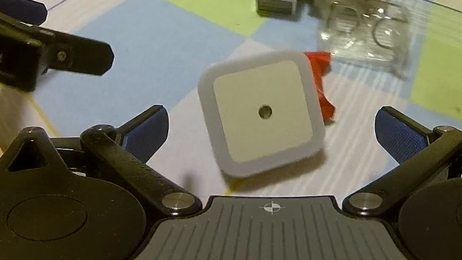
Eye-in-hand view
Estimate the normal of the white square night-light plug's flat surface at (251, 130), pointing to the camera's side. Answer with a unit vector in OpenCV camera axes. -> (0.13, 0.15, -0.98)
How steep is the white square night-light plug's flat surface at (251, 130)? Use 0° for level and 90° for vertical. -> 44 degrees
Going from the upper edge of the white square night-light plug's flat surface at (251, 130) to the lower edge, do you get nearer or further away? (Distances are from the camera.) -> Further away
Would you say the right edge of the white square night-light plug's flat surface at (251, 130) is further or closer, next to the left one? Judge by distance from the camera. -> Further
